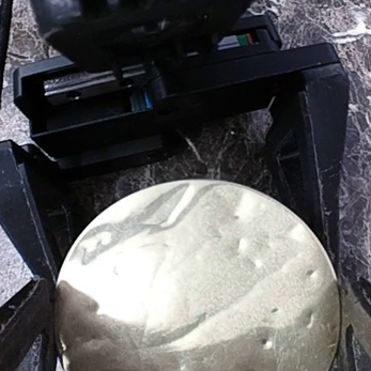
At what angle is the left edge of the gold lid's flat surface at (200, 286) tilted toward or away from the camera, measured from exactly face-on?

0°.

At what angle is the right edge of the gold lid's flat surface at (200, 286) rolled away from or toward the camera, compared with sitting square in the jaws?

1° toward the camera.

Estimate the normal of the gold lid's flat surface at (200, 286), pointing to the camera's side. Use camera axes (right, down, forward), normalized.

[-0.04, -0.31, -0.95]

